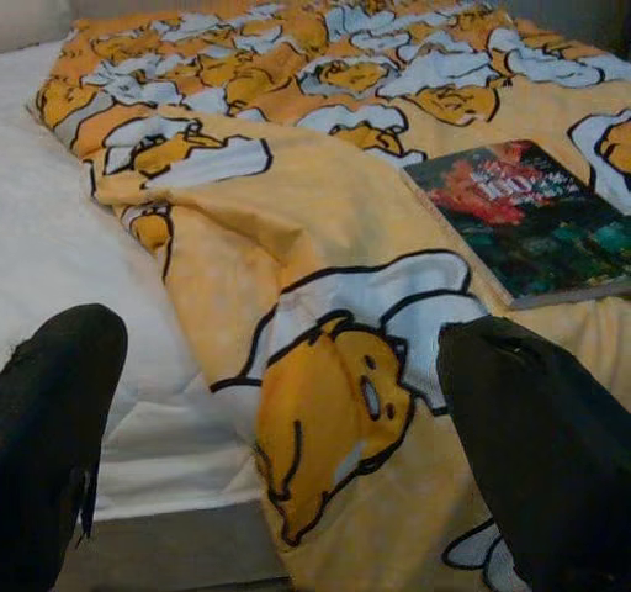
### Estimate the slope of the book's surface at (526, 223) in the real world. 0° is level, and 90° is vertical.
5°.

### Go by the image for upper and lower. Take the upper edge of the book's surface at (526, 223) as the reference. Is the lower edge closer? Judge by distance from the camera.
Yep.

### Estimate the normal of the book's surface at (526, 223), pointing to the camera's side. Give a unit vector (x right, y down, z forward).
x=0.01, y=-0.70, z=-0.72

